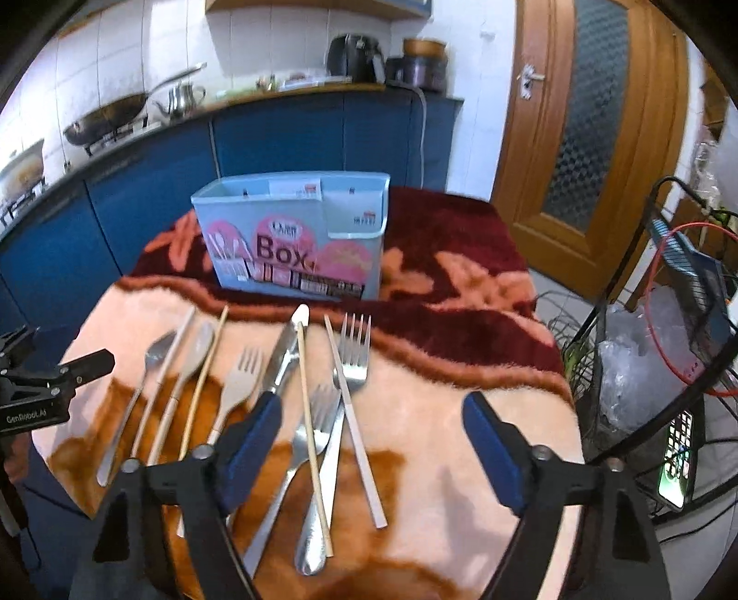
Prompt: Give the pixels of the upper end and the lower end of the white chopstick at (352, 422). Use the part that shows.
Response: (326, 314) and (382, 528)

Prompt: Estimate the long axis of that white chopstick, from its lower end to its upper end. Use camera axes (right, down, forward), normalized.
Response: (-0.25, -0.65, 0.72)

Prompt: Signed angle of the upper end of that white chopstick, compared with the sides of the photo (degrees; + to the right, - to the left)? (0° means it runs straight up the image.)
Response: -15

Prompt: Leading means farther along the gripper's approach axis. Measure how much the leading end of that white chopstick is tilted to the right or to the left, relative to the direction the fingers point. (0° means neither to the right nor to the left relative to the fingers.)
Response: 17 degrees left

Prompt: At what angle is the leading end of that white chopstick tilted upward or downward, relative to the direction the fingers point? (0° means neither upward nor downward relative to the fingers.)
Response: 31 degrees up

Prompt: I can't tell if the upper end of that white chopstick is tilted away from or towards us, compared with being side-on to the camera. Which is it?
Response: away

